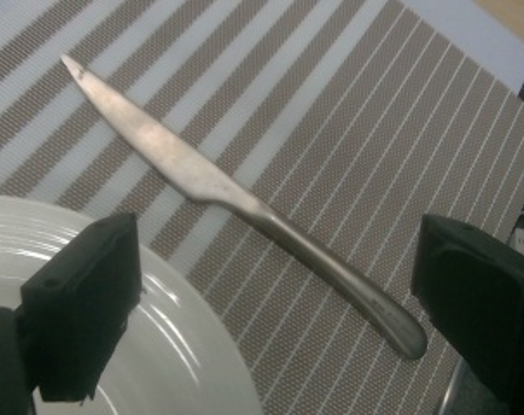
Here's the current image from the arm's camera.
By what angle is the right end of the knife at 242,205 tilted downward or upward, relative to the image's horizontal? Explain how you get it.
Ends: right 431,344; left 53,66
Result: 36 degrees downward
